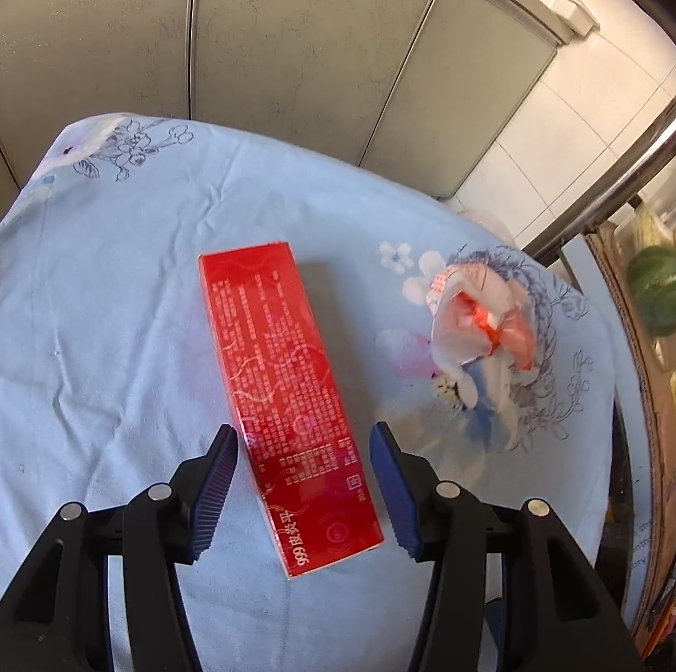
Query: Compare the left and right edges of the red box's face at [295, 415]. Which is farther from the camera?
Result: Right.
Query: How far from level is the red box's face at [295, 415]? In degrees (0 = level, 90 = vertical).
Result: 2°.
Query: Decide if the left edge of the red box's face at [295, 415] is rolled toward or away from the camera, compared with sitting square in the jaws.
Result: Toward.
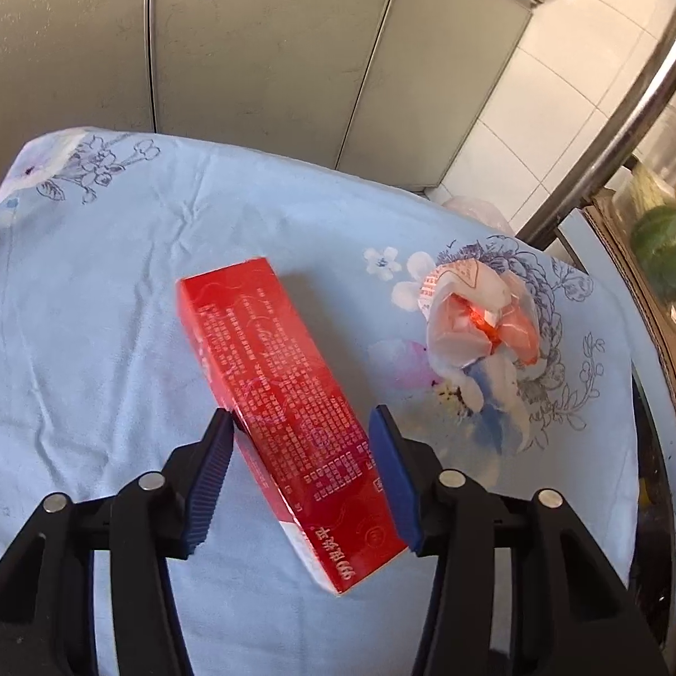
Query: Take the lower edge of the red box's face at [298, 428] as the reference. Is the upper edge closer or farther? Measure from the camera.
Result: Farther.
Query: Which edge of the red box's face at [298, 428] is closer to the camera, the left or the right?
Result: Left.
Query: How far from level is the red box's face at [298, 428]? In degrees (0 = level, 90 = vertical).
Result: 2°.
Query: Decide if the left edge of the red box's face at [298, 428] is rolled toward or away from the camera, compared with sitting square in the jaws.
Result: Toward.
